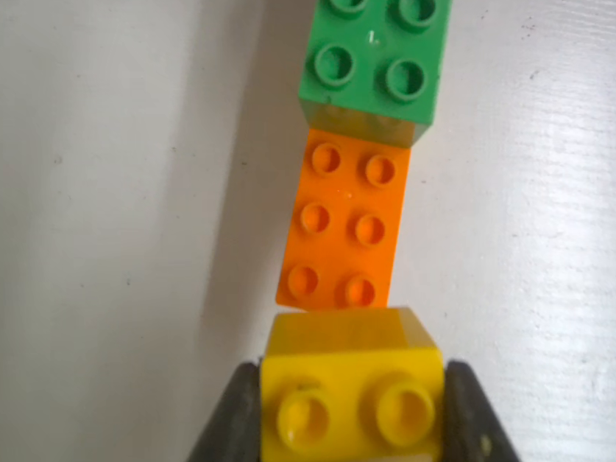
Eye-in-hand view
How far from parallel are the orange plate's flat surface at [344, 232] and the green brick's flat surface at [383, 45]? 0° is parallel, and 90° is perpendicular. 3°.
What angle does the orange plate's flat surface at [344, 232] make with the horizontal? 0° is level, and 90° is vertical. 10°.
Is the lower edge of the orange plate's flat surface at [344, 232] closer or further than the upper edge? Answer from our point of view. Further.
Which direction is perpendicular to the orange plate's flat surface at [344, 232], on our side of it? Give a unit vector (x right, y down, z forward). (-0.15, 0.15, -0.98)
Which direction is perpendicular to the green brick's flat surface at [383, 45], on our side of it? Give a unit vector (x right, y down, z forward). (-0.16, 0.10, -0.98)
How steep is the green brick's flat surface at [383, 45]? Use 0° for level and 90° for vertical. 8°.
